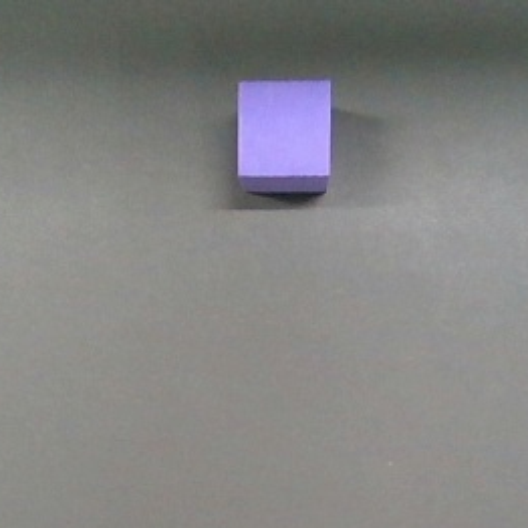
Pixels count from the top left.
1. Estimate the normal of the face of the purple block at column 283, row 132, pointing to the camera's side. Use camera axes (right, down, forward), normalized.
[-0.09, -0.08, -0.99]
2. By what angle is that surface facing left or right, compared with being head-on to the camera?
left by 4°
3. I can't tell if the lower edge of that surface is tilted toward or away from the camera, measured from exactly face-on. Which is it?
toward the camera
